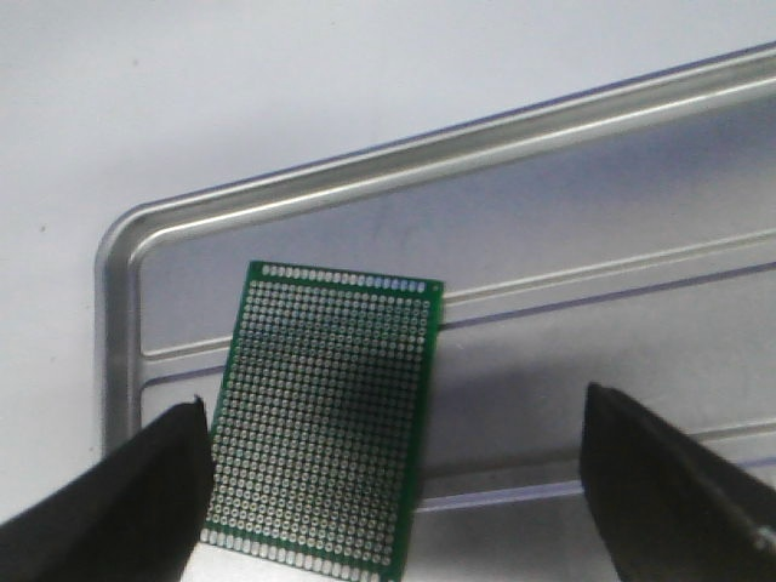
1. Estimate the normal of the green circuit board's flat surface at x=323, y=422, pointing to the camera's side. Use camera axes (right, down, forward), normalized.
x=-0.23, y=-0.26, z=-0.94
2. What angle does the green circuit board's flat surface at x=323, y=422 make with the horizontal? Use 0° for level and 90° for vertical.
0°
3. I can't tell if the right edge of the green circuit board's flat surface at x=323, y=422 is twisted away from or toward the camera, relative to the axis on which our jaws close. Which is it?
toward
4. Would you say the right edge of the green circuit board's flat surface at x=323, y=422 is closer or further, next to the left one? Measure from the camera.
closer
